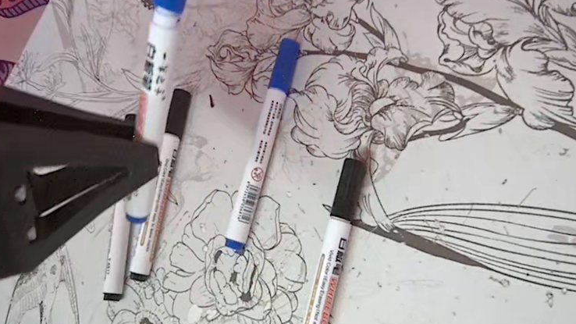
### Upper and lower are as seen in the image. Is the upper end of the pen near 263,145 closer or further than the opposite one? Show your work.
Ends: upper 292,39; lower 233,250
Axis, lower to upper (right, down, forward): [0.28, -0.95, 0.13]
Result: Further

